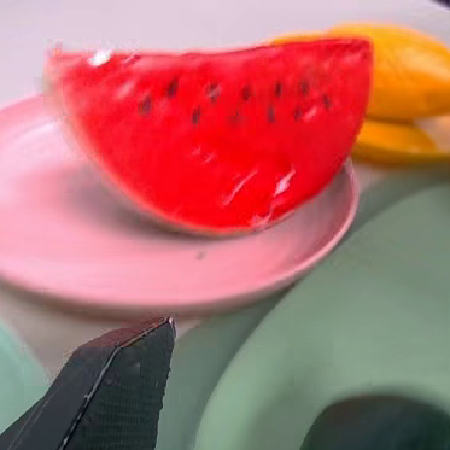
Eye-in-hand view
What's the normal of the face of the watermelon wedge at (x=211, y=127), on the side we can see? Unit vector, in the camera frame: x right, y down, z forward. x=0.38, y=0.21, z=-0.90
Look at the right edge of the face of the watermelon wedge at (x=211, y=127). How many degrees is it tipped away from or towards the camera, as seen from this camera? away from the camera by 21°
